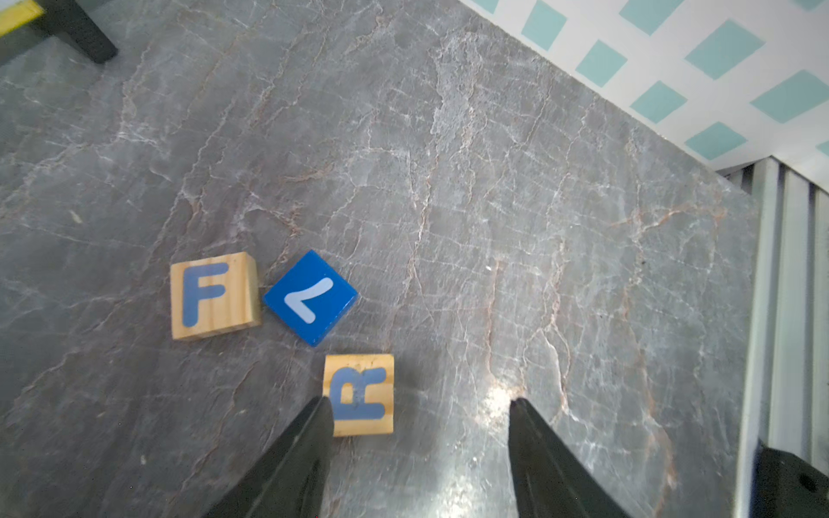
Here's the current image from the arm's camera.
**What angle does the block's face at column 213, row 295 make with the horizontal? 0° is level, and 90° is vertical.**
0 degrees.

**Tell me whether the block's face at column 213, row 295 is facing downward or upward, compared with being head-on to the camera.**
Up.

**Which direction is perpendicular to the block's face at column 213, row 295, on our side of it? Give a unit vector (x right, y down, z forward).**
x=0.18, y=-0.28, z=-0.94

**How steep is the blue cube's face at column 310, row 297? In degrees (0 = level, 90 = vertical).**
1 degree.

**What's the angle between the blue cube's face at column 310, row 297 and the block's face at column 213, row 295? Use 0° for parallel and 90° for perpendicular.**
1 degree.

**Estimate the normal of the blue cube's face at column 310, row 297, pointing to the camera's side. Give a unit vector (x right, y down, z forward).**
x=0.17, y=-0.28, z=-0.94

